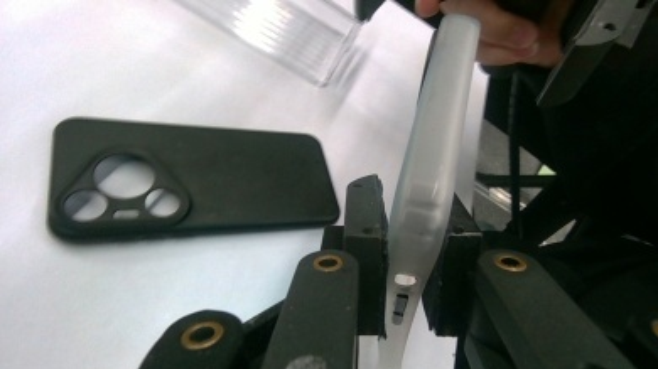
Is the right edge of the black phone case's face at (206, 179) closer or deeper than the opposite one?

Deeper

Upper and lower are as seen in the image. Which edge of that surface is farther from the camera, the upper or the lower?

Upper

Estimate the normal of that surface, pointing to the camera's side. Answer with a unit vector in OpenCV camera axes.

x=0.39, y=-0.53, z=-0.75

